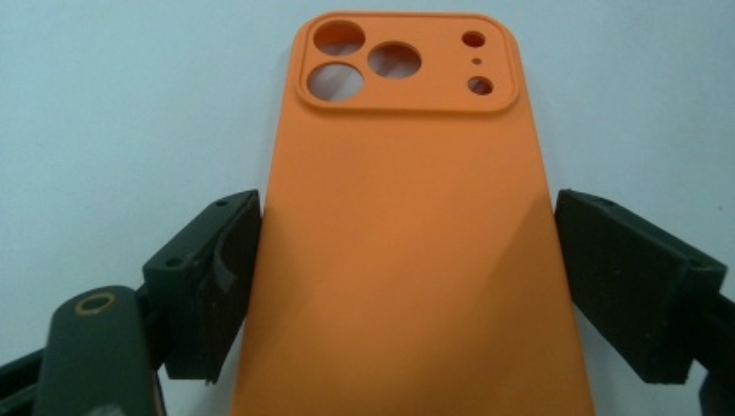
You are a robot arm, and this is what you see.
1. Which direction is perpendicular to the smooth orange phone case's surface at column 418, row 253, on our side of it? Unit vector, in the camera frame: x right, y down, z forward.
(-0.01, -0.41, -0.91)
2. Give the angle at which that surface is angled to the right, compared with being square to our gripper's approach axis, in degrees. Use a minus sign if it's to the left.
-1
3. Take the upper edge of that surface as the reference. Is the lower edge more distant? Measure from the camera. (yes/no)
no
